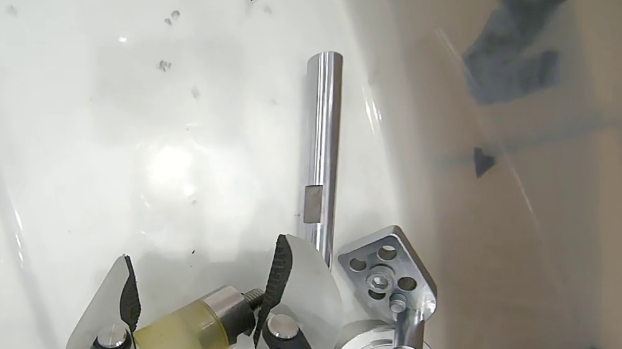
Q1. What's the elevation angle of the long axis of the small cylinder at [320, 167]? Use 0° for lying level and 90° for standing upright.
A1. 1 deg

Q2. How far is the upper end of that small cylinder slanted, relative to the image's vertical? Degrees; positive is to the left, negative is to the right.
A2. -1

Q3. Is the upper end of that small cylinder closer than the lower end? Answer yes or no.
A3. No

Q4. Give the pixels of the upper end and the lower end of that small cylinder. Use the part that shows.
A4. [321, 52] and [317, 265]

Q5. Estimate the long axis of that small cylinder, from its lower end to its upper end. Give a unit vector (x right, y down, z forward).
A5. (-0.01, -0.99, 0.15)

